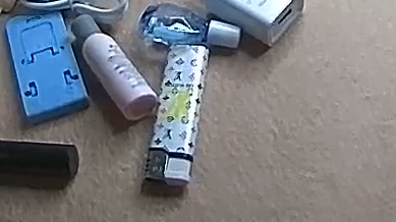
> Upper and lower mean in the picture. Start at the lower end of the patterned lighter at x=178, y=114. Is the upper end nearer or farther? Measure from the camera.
Farther
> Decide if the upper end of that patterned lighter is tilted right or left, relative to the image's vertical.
Right
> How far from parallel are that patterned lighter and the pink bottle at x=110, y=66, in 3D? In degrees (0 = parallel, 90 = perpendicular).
43 deg
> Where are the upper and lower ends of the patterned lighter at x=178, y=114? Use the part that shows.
x=189, y=44 and x=166, y=184
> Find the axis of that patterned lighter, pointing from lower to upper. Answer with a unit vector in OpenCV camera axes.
(0.13, -0.88, 0.46)
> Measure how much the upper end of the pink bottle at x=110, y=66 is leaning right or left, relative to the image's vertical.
Left by 37 deg
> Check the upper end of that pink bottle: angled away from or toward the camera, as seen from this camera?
Away
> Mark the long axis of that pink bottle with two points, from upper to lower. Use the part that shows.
x=72, y=16 and x=148, y=115
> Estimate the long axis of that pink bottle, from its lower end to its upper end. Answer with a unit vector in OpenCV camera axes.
(-0.56, -0.65, 0.52)
